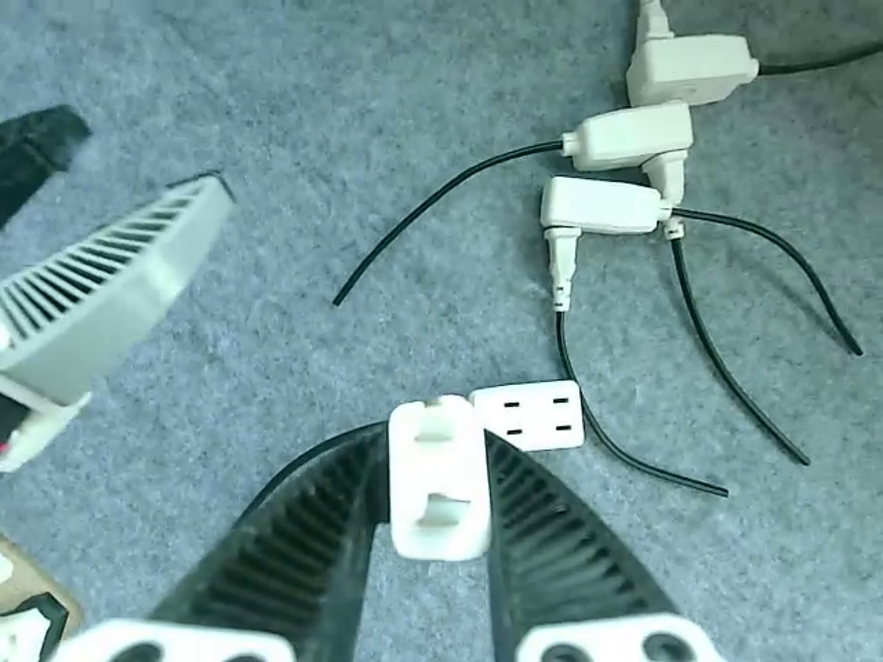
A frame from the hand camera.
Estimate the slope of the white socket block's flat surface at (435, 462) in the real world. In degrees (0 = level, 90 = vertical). 25 deg
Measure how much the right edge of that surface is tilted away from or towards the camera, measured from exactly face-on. towards by 8 deg
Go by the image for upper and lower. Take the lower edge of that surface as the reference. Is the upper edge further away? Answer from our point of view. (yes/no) yes
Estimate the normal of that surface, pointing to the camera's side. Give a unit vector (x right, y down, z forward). x=-0.12, y=-0.43, z=-0.89
